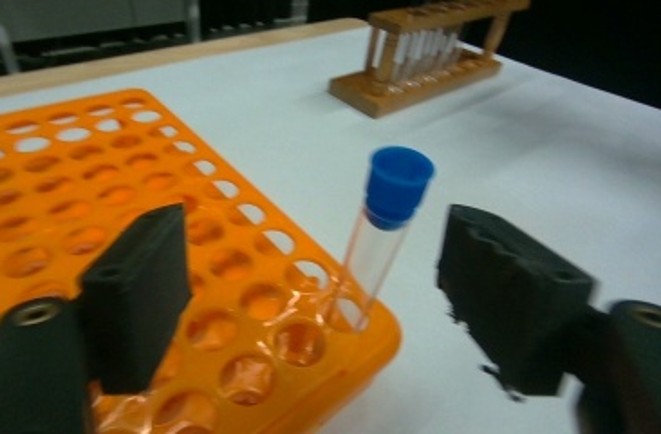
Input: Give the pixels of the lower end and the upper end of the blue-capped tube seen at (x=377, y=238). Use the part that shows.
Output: (x=347, y=327) and (x=408, y=148)
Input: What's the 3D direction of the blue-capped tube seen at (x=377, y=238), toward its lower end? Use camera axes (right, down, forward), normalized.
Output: (-0.16, 0.74, 0.66)
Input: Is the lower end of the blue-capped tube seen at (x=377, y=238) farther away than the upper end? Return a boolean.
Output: true
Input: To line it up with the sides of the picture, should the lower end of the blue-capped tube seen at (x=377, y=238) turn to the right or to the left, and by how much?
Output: turn it 19 degrees right
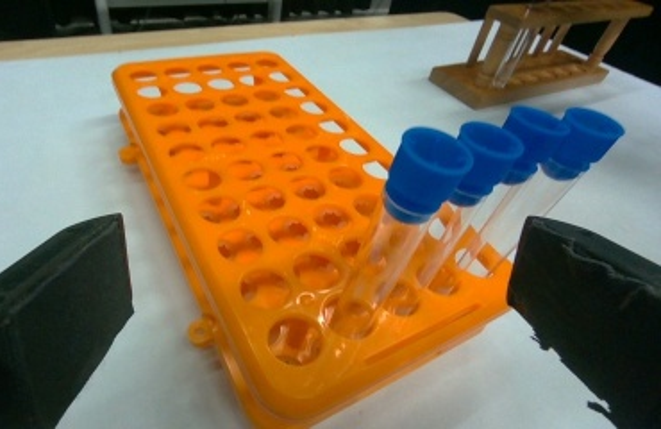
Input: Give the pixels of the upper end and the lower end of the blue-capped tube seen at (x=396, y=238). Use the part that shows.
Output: (x=442, y=133) and (x=350, y=339)
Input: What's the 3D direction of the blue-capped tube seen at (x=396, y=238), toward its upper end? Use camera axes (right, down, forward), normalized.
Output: (0.12, -0.62, -0.78)
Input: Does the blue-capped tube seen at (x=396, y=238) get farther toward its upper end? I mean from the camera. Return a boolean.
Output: false
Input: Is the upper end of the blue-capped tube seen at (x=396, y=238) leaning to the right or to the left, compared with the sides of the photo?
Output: right
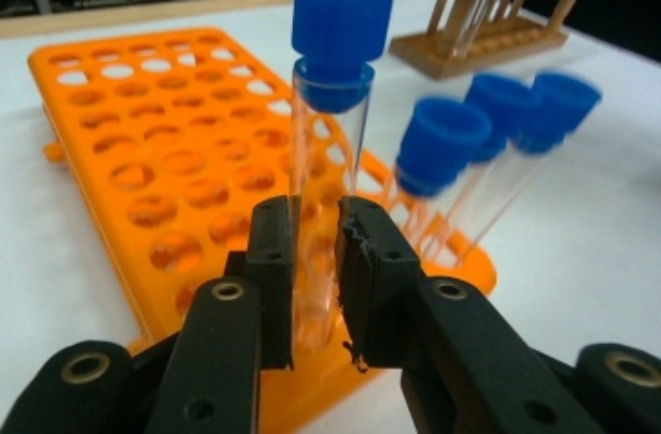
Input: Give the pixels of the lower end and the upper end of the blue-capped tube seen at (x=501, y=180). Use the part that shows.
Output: (x=434, y=262) and (x=582, y=80)
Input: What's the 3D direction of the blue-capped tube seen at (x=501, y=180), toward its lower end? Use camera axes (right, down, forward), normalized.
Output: (-0.24, 0.63, 0.74)
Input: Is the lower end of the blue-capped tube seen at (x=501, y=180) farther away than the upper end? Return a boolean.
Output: true
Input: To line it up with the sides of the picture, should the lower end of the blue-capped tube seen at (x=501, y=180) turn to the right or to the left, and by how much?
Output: turn it 39 degrees right
